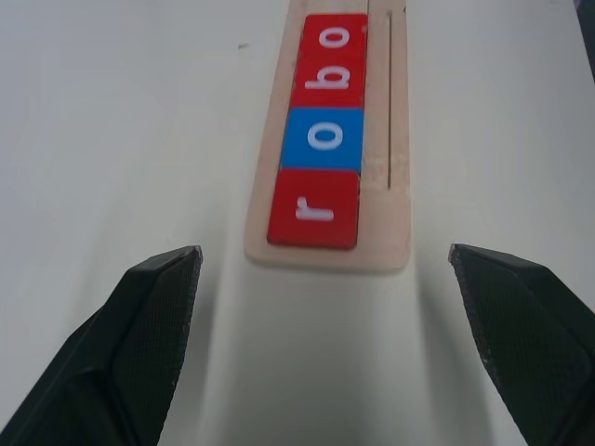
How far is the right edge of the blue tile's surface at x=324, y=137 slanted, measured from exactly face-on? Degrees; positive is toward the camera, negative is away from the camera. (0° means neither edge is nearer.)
4
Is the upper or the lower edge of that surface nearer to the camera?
lower
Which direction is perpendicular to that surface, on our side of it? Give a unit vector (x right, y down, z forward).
[-0.11, -0.44, -0.89]
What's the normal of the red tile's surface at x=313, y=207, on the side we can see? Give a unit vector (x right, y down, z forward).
[-0.12, -0.42, -0.90]
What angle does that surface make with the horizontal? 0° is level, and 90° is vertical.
1 degree
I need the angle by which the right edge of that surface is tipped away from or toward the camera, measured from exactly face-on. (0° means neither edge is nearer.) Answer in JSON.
{"direction": "toward", "degrees": 5}
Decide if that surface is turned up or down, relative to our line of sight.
up
